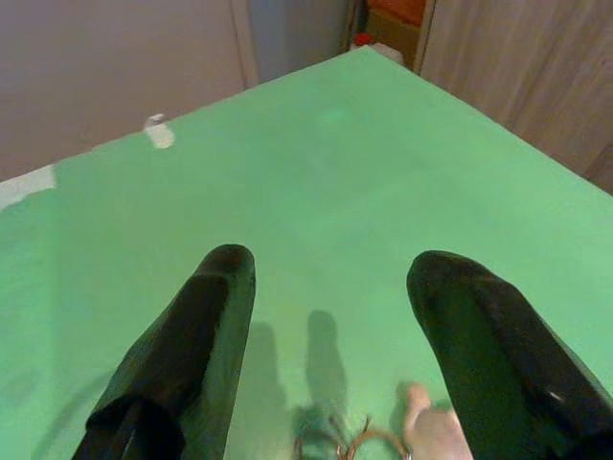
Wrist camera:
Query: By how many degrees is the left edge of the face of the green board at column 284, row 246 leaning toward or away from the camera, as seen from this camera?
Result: Away by 4°
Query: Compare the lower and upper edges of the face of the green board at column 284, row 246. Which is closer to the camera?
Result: Lower
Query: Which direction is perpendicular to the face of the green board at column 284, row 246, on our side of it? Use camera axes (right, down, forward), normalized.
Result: [-0.01, -0.61, -0.79]
